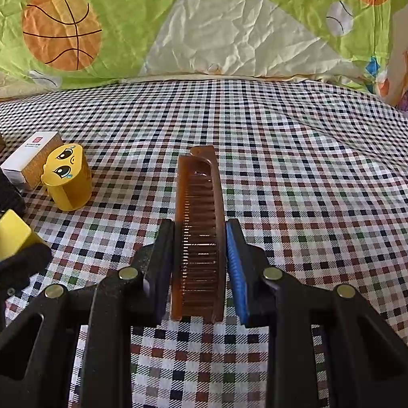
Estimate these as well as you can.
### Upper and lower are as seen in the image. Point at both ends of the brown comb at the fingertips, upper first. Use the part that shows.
(199,145) and (200,322)

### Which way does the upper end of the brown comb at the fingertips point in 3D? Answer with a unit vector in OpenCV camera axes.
[-0.01, -0.90, 0.44]

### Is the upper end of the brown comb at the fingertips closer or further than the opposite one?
Further

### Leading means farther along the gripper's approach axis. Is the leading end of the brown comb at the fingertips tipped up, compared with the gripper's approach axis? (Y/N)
Y

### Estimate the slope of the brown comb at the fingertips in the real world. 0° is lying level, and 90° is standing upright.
15 degrees

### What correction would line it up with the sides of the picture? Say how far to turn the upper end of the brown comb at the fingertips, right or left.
0 degrees

